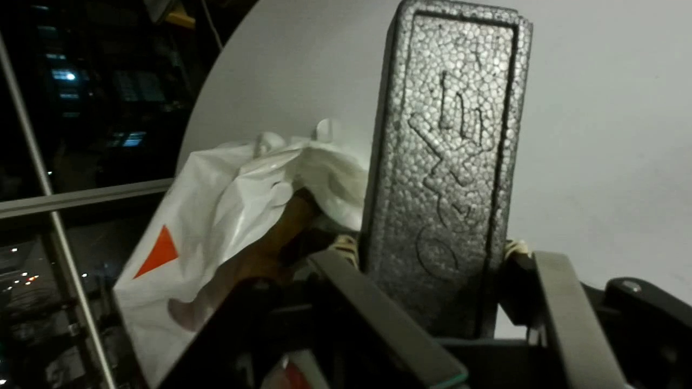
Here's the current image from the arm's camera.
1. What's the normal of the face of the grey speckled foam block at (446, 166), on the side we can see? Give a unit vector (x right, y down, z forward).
x=0.02, y=0.05, z=-1.00
